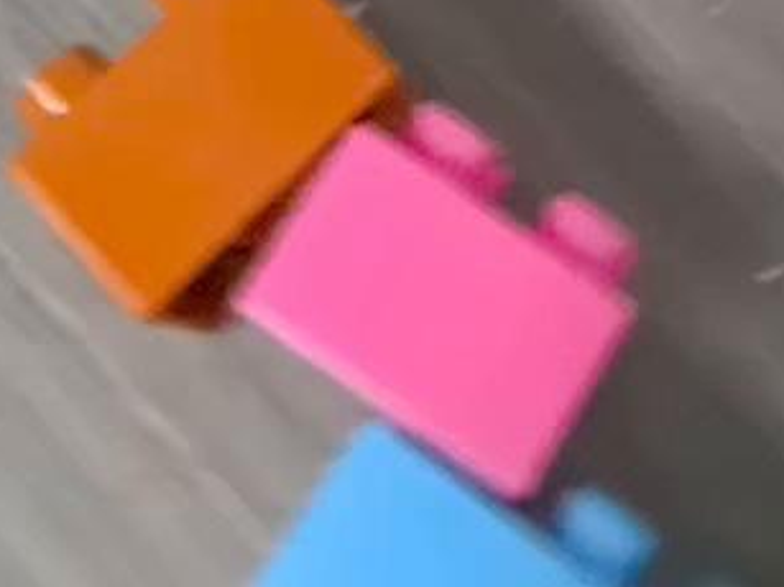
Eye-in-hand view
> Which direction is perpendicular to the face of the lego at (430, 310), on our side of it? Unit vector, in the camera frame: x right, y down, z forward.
(-0.14, -0.08, -0.99)
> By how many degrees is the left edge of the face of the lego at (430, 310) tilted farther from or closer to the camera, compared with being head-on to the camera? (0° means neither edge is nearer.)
Farther by 7 degrees.
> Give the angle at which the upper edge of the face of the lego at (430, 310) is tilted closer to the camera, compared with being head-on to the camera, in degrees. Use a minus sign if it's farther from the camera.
-4
